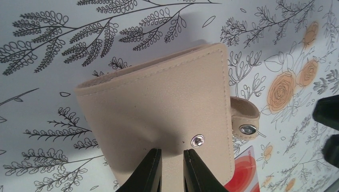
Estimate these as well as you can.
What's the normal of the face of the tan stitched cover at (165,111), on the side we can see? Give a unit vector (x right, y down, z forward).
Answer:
[0.36, 0.34, -0.87]
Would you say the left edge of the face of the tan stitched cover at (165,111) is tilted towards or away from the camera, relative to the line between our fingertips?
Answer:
Towards the camera
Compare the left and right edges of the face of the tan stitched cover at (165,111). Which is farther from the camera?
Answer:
The right edge
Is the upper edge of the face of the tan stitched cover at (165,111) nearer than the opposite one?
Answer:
Yes
